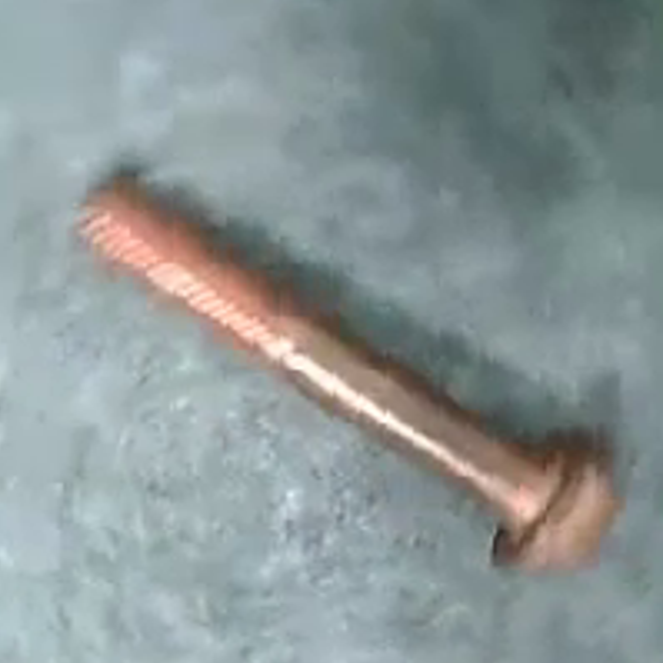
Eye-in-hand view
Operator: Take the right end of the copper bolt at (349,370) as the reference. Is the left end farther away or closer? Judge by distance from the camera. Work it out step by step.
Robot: Ends: left (86,198); right (605,537)
Axis, right to left (right, down, forward): [-0.83, -0.54, -0.13]
Result: Closer
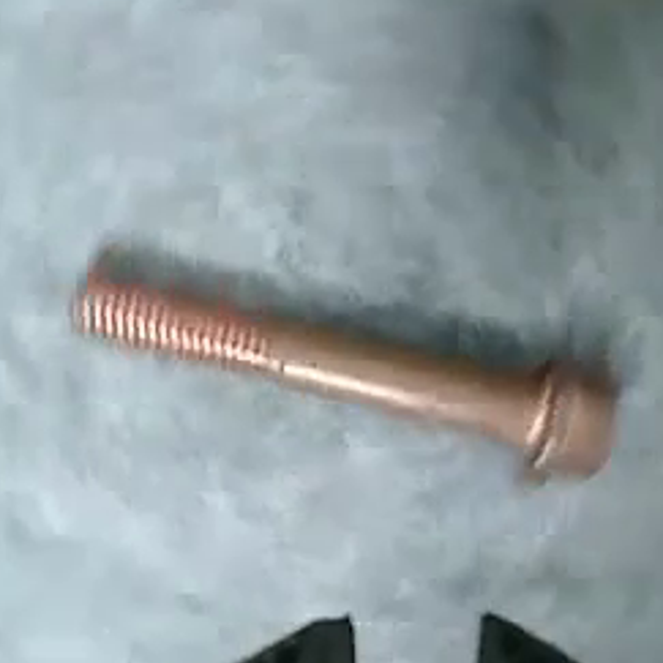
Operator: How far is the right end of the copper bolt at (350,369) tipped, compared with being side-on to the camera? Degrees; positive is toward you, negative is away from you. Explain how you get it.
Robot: Ends: right (613,435); left (76,299)
Axis, left to right (right, down, forward): [0.97, 0.24, 0.01]
Result: -2
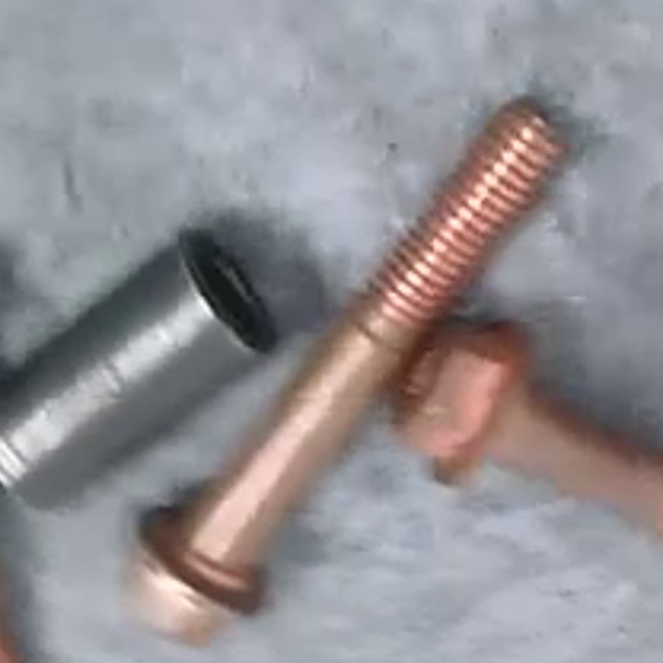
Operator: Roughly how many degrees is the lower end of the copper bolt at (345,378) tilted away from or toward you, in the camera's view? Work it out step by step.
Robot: Ends: lower (151,627); upper (547,117)
Axis, upper to lower (right, down, forward): [-0.59, 0.77, 0.22]
Result: Away by 15°
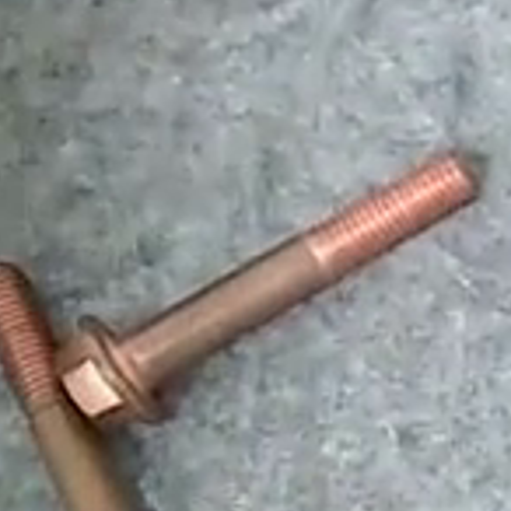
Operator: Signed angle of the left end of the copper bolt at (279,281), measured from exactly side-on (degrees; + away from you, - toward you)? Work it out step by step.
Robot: Ends: left (72,401); right (475,166)
Axis, right to left (right, down, forward): [-0.84, 0.53, 0.06]
Result: 3
